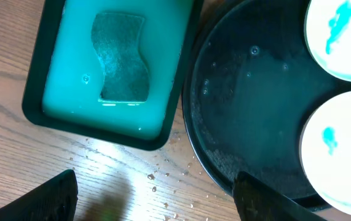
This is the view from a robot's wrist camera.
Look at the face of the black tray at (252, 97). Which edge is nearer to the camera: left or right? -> Left.
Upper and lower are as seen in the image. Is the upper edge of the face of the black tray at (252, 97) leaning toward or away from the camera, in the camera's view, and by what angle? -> 1 degree toward.
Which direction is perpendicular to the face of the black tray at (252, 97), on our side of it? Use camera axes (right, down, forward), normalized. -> [0.19, 0.07, -0.98]
